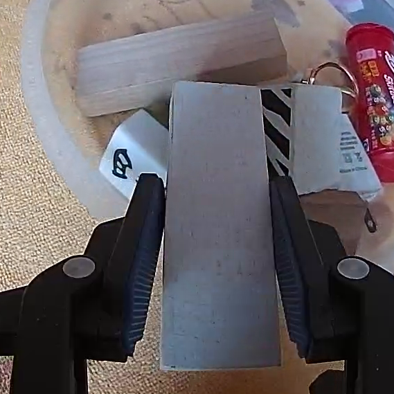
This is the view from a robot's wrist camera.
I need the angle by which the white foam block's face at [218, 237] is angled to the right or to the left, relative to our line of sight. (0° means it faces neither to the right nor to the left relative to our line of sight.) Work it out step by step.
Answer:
Normal (right, down, forward): [0.09, -0.42, -0.90]
Result: To the right by 8 deg.
